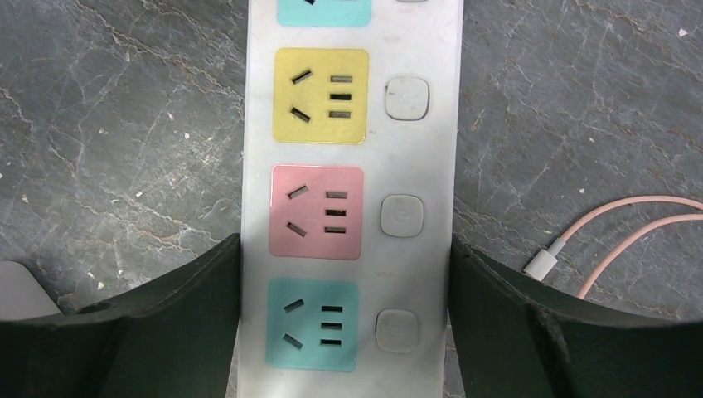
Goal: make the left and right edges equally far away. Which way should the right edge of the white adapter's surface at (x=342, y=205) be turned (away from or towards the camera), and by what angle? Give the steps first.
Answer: Normal (right, down, forward): (-0.01, 0.03, -1.00)
Result: Turn it away from the camera by 2 degrees.
